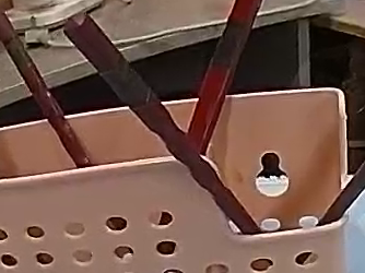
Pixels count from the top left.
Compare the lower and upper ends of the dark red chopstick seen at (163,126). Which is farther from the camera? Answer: lower
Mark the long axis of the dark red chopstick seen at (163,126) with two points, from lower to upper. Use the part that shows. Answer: (255,235) and (72,20)
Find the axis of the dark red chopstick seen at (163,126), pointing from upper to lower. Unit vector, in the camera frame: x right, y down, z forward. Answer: (0.47, 0.58, 0.66)
